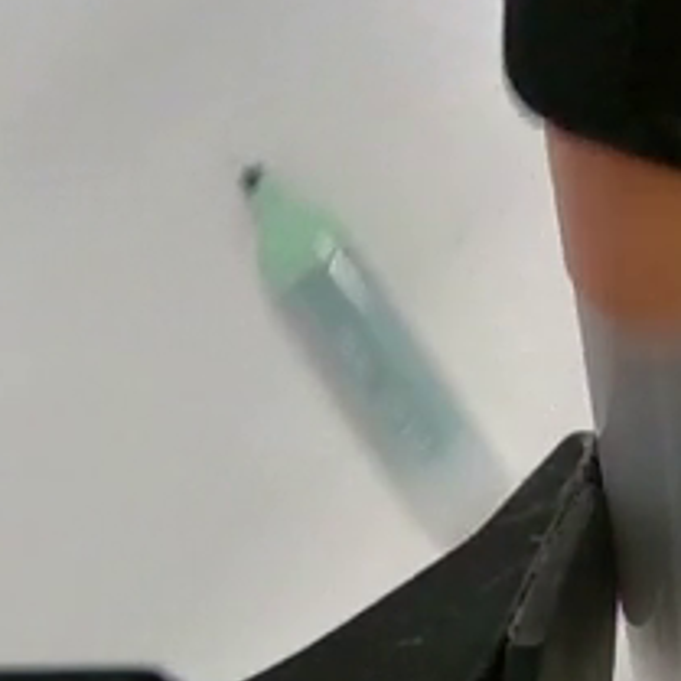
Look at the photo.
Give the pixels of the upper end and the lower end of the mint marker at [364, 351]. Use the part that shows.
[245, 168] and [480, 527]

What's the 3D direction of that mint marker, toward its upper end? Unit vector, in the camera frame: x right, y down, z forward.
(-0.53, -0.84, 0.15)

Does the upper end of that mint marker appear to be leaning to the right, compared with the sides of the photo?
No.

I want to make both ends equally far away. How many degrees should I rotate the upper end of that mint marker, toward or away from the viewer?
Turn it toward the viewer by 8°.

